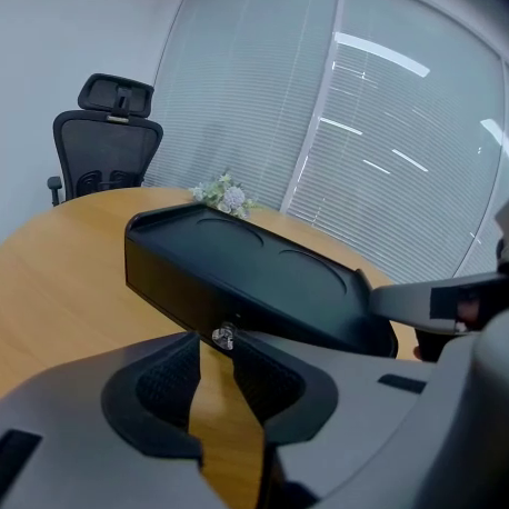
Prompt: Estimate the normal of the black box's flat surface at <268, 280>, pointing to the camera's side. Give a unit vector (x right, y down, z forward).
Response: x=0.33, y=-0.82, z=-0.47

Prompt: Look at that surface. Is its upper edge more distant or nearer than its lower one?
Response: more distant

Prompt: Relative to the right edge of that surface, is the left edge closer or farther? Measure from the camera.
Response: closer

